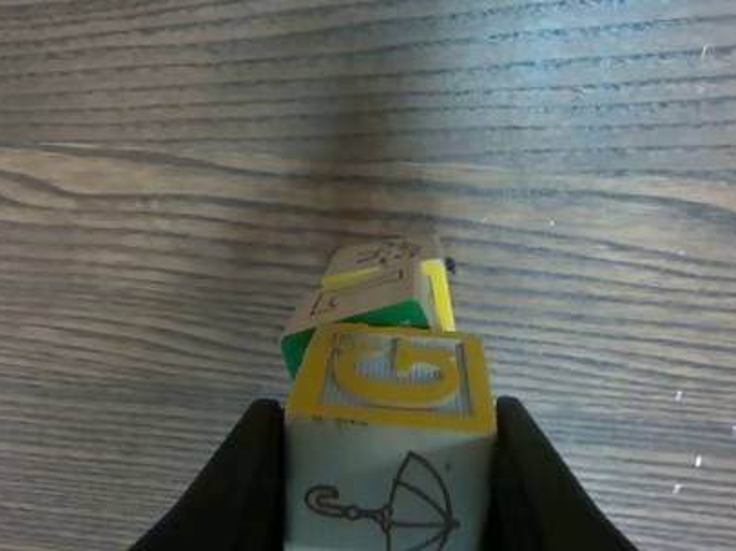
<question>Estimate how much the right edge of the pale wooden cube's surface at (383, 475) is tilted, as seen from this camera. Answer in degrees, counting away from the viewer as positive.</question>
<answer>-3</answer>
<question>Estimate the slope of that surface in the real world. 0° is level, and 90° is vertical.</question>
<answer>2°</answer>
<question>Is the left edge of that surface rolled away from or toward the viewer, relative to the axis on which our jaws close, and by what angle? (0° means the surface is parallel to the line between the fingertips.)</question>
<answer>3° away</answer>
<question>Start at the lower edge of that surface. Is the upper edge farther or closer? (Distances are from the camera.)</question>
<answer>closer</answer>
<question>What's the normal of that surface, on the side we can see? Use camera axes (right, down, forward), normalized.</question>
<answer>x=-0.06, y=0.29, z=-0.95</answer>
